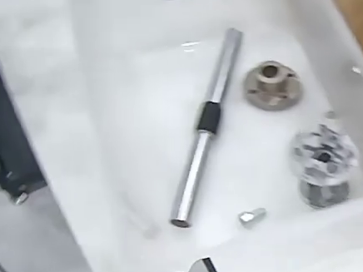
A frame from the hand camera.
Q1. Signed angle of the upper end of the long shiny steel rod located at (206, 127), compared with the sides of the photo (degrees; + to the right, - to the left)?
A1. 16

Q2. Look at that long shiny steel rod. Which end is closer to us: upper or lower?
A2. lower

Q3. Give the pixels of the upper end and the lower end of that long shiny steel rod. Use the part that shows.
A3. (234, 28) and (179, 226)

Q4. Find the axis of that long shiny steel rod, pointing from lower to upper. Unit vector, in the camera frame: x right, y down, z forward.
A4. [0.25, -0.82, 0.51]

